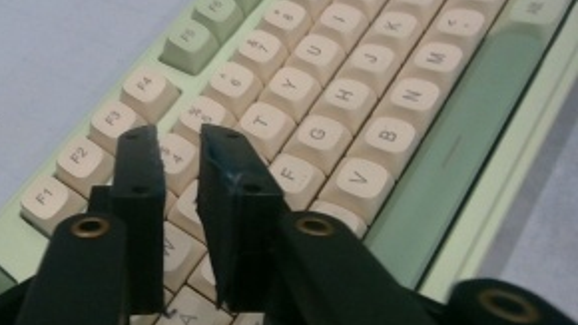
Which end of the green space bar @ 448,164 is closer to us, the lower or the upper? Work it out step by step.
Ends: upper 526,33; lower 383,273
Axis, lower to upper (right, down, forward): [0.50, -0.72, 0.47]
Result: the lower end

